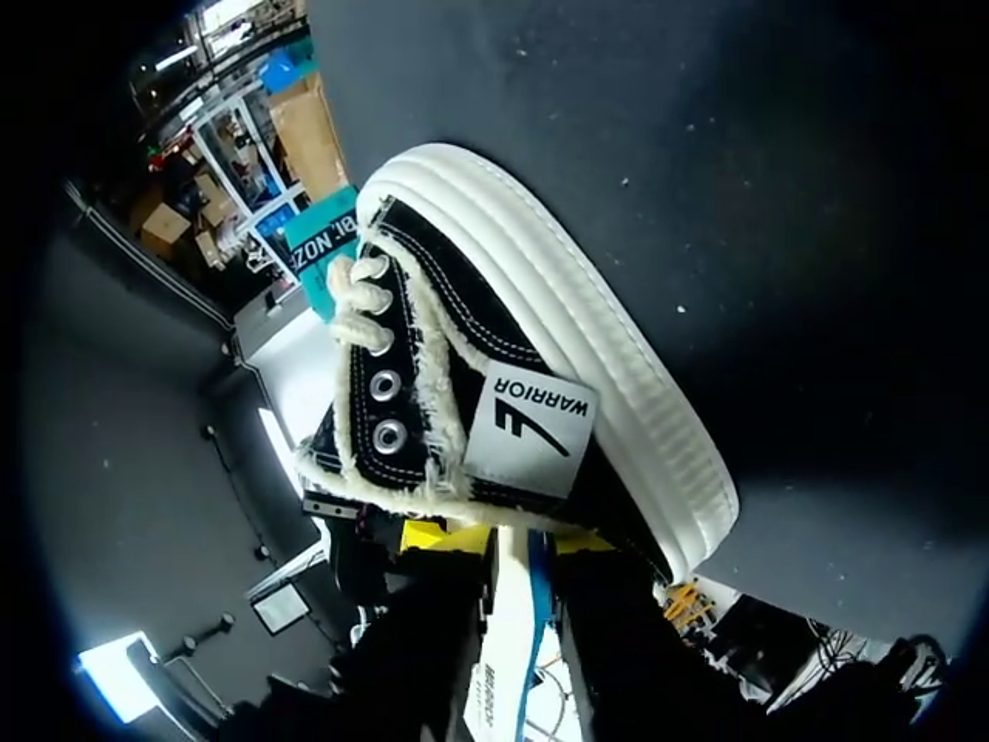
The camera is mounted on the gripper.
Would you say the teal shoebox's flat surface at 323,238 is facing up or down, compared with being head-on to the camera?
up

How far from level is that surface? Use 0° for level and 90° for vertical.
90°

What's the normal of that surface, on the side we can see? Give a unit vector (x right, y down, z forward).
x=0.05, y=-0.28, z=-0.96

